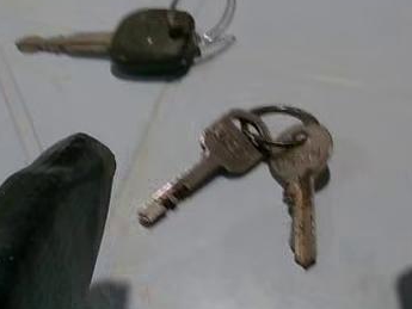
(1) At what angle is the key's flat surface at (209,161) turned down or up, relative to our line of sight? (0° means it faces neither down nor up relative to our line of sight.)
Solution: 32 degrees up
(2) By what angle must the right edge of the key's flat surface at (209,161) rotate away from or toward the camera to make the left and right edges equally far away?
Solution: turn it 2 degrees toward the camera
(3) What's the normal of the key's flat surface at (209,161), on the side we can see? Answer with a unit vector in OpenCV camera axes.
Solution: x=0.03, y=-0.54, z=-0.84
